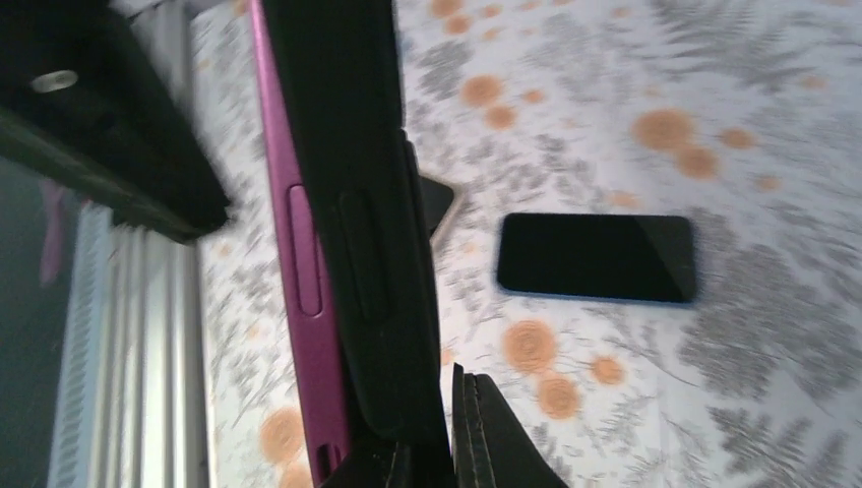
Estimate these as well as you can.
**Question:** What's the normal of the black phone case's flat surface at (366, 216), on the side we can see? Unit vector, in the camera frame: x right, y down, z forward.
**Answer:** x=0.12, y=0.37, z=-0.92

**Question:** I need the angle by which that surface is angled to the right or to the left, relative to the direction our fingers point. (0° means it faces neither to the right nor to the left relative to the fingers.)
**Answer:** 9 degrees to the right

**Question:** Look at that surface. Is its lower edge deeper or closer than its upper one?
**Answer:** deeper

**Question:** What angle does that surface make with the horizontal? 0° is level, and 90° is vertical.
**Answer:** 52 degrees

